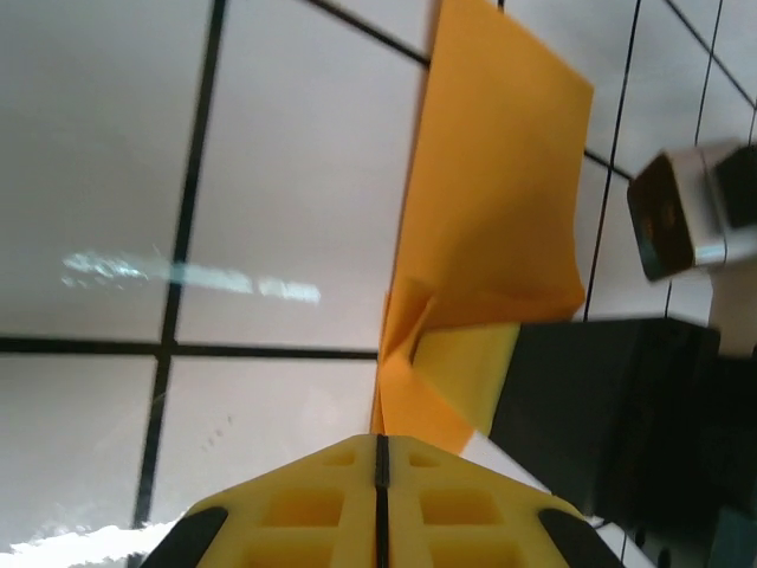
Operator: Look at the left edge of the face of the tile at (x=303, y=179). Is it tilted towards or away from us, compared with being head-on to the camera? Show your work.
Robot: Normal (right, down, forward): [0.60, 0.11, -0.79]
Result: Towards
